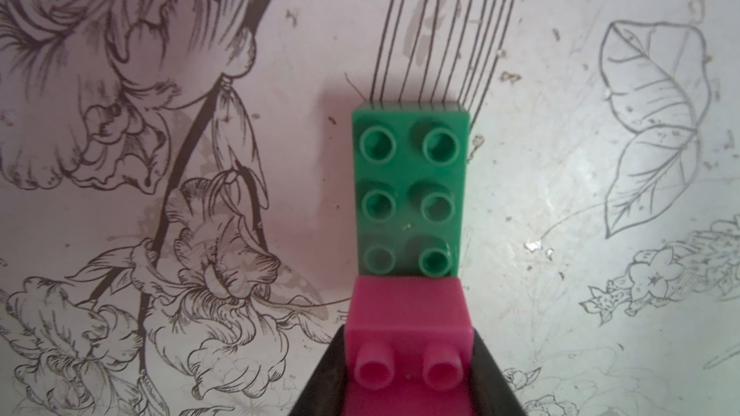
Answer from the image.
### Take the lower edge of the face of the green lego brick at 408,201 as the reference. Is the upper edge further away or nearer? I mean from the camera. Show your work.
Normal (right, down, forward): (-0.14, 0.37, -0.92)
Result: Nearer

